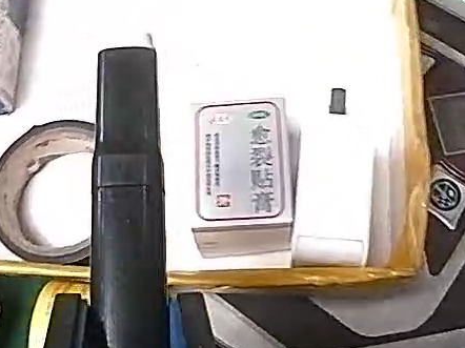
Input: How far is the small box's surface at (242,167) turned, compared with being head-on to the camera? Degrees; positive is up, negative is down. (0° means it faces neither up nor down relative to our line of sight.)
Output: 21
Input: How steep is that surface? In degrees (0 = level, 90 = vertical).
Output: 6 degrees.
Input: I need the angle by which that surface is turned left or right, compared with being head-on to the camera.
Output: 6 degrees left.
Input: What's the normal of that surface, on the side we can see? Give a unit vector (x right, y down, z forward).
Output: [-0.12, -0.35, -0.93]
